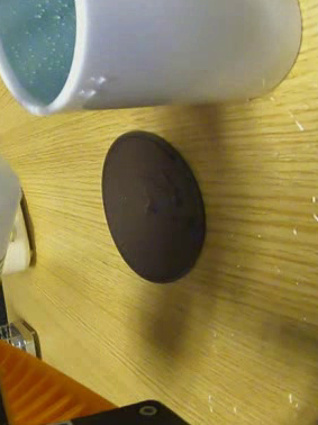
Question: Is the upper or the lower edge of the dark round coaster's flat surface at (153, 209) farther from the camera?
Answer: Lower.

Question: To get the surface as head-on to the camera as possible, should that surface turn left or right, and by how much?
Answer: Turn it right by 45 degrees.

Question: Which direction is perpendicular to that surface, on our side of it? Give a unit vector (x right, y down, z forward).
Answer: (-0.67, 0.25, -0.70)

